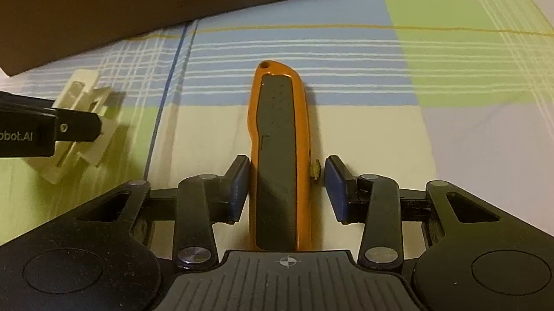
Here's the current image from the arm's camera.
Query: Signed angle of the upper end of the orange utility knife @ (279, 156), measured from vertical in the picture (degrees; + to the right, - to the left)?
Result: 0
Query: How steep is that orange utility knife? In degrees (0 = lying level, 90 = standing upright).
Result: 1 degree.
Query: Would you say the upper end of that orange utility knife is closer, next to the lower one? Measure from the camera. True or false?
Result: False.
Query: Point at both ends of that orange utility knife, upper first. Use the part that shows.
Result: (279, 60) and (279, 251)
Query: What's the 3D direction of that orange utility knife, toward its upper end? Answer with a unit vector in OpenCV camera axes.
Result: [0.00, -0.89, 0.45]
